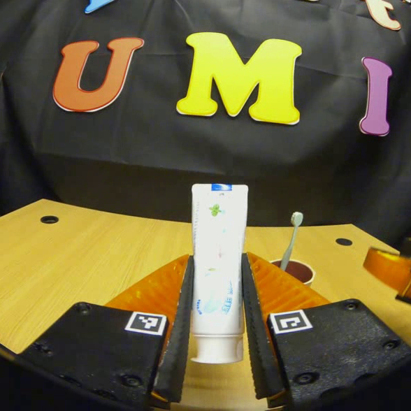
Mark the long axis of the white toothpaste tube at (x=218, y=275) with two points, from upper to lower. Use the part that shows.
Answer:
(x=221, y=184) and (x=214, y=363)
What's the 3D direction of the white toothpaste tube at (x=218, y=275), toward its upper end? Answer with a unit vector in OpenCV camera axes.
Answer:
[0.06, -0.95, 0.30]
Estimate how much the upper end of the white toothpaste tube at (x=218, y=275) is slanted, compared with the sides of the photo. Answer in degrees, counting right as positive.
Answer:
2
